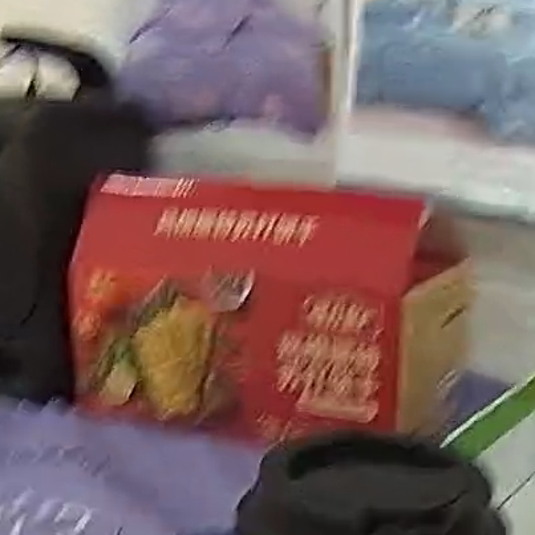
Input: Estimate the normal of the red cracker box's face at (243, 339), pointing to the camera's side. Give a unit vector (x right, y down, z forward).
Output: [-0.46, 0.14, -0.88]
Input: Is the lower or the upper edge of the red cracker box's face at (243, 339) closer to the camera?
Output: Upper
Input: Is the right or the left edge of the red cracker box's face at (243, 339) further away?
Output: Left
